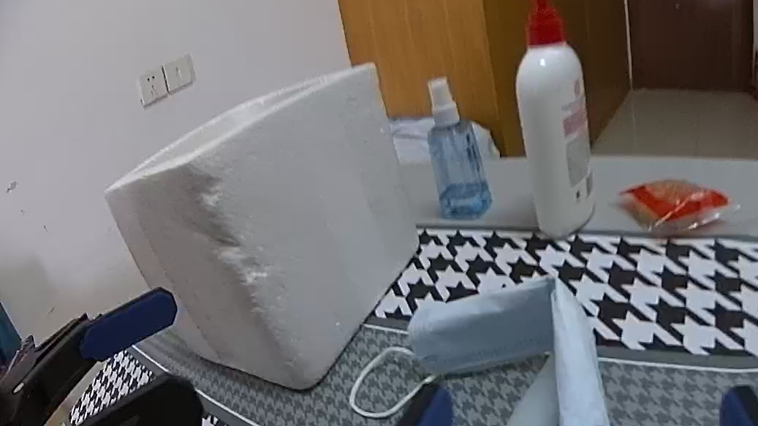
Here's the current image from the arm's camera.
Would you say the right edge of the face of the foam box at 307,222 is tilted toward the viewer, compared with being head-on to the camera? nope
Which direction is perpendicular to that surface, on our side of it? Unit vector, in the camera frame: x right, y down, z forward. [0.78, -0.01, -0.63]
